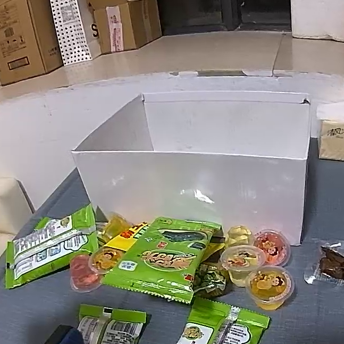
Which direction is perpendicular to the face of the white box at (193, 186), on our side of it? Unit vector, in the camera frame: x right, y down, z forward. [-0.36, 0.55, -0.76]
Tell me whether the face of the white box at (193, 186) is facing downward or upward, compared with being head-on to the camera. down
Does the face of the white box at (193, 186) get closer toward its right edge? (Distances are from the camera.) yes
